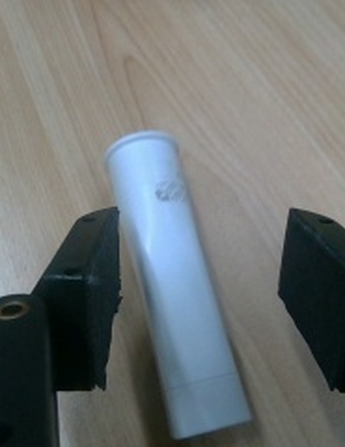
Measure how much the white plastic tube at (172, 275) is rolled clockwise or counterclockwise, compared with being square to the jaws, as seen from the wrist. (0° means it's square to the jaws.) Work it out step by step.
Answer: Ends: upper (133, 133); lower (215, 429)
Axis, lower to upper (right, down, forward): x=-0.26, y=-0.91, z=0.33
Fingers: x=-0.03, y=-0.31, z=0.95
Result: 19 deg counterclockwise.
